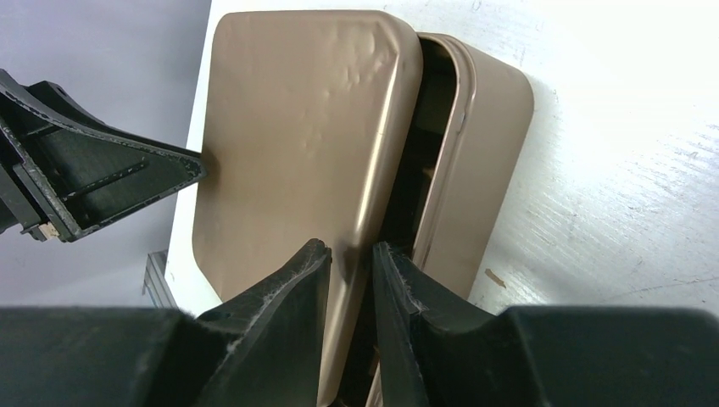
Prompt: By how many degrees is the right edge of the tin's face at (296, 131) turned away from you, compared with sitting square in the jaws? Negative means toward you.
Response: -48

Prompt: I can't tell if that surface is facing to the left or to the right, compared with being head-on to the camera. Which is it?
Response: to the left

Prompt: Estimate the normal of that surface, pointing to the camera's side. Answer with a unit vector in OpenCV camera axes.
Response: (-0.74, 0.03, -0.68)

